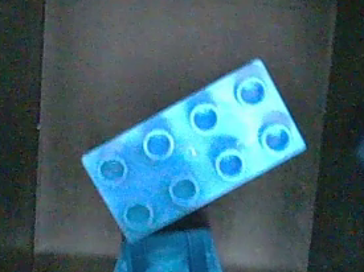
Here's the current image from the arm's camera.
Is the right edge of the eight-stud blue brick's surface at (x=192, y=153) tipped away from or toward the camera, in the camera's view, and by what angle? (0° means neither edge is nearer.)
away from the camera by 4°
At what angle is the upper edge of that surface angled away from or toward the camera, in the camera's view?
toward the camera by 5°
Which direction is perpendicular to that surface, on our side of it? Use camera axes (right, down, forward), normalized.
(0.05, 0.06, -1.00)
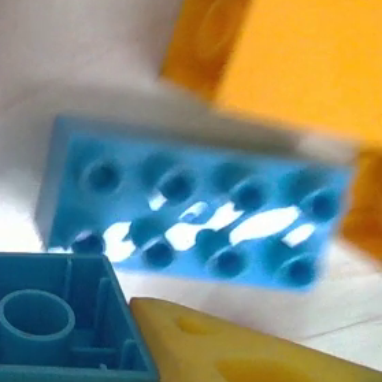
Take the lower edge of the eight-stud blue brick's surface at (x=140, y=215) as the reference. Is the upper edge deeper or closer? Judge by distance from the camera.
closer
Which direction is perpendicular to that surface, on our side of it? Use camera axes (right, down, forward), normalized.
(0.37, 0.27, -0.89)
